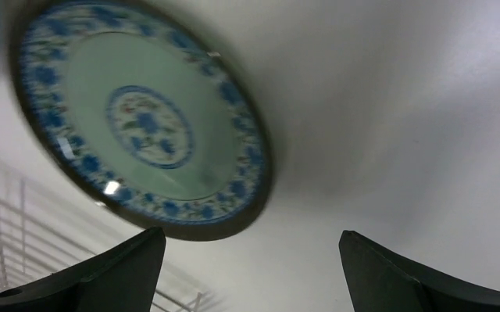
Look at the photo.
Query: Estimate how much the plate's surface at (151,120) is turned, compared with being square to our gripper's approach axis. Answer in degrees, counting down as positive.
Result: -5
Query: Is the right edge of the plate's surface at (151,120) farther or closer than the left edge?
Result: closer
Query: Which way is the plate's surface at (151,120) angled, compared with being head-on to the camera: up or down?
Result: down
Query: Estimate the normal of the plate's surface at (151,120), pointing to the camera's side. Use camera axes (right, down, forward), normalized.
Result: [-0.30, 0.58, -0.76]
